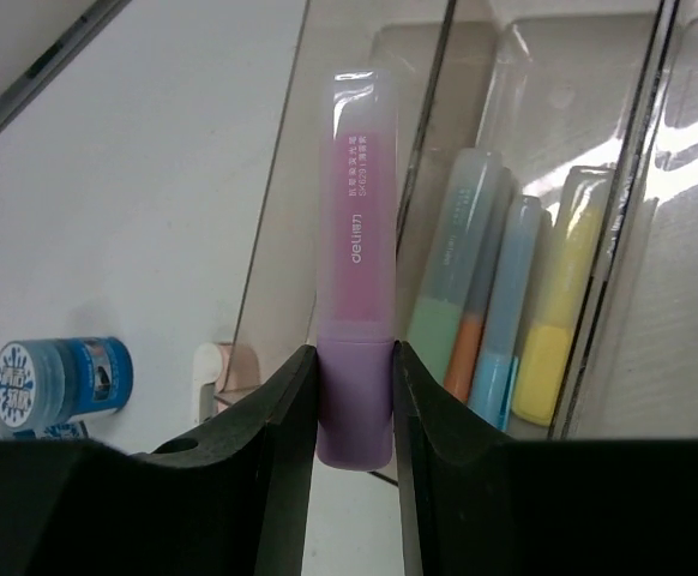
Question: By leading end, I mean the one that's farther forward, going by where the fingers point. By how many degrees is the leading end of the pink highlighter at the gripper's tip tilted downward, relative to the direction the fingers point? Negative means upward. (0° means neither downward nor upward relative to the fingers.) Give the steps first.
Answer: Ends: upper (364, 69); lower (350, 469)
Axis, lower to upper (right, down, forward): [0.04, -1.00, -0.01]
Fingers: [0.03, -0.76, 0.65]
Result: -41

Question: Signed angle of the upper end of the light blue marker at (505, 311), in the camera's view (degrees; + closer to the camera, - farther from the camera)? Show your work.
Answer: Ends: upper (527, 196); lower (483, 425)
Axis, lower to upper (right, down, forward): [0.17, -0.98, -0.04]
Result: 2

